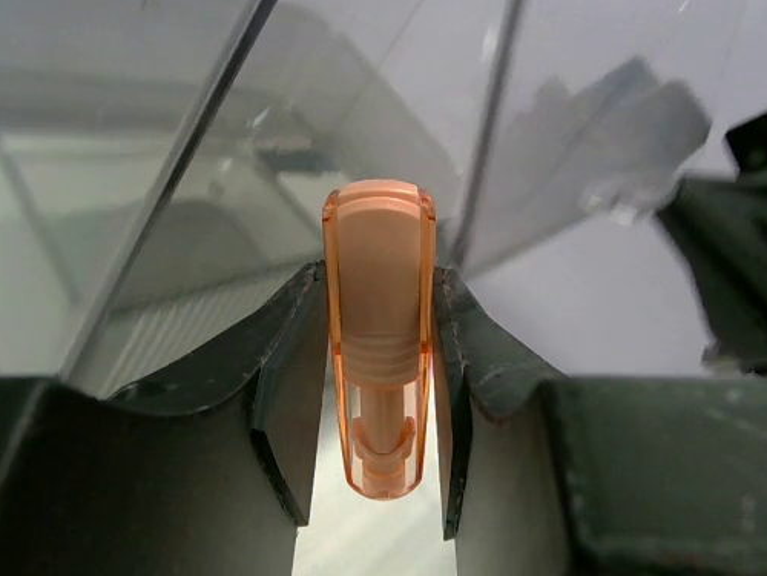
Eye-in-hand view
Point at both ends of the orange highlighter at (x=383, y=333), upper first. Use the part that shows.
(x=381, y=180) and (x=386, y=500)

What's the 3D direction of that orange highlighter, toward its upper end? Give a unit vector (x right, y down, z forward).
x=-0.01, y=-0.90, z=-0.43

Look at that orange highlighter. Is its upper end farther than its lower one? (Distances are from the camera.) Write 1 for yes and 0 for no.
0

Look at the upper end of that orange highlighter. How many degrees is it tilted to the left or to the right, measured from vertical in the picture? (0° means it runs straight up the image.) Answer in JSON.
{"direction": "left", "degrees": 1}

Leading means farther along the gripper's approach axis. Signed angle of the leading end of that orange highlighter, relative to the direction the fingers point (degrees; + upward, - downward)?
58

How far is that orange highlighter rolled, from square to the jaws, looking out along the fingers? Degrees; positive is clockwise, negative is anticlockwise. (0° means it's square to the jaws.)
0

